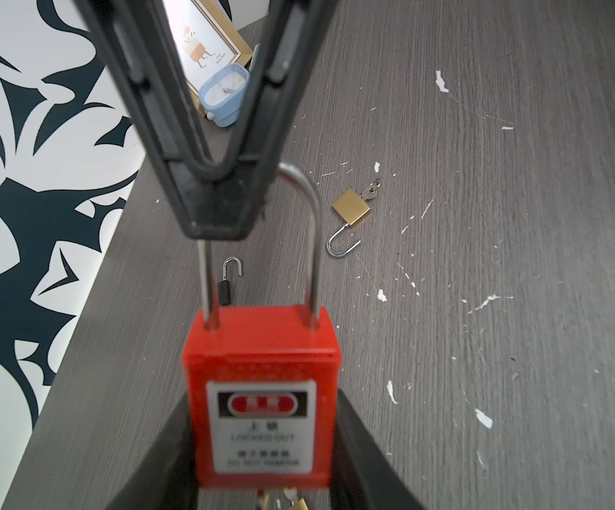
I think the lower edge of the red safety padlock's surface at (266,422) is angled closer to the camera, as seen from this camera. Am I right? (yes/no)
No
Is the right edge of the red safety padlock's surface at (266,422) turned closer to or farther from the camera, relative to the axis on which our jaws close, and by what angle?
Closer by 1°
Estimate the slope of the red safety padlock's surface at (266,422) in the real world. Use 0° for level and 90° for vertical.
52°
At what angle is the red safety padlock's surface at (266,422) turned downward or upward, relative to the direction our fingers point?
Up by 9°
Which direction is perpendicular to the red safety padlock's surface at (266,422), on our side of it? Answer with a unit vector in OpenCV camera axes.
(0.14, 0.33, -0.93)
